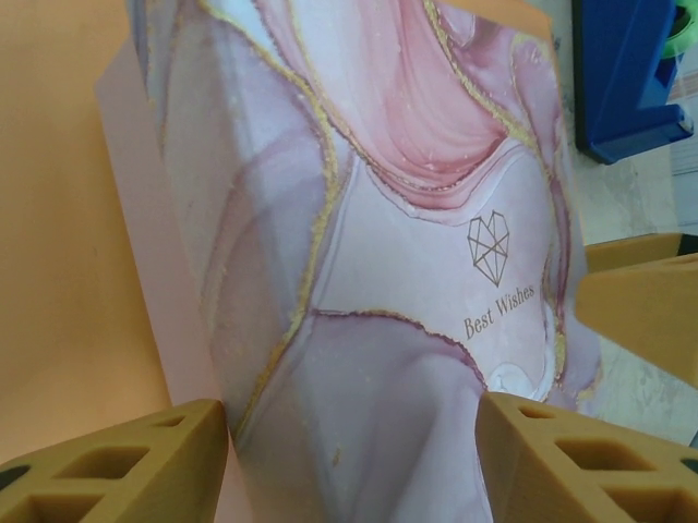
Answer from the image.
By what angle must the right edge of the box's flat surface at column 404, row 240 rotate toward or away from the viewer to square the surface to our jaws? Turn it 40° toward the viewer
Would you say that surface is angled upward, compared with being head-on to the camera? Yes
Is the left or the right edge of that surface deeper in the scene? Right
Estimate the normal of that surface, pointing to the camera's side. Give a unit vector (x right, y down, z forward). x=0.65, y=-0.11, z=-0.76
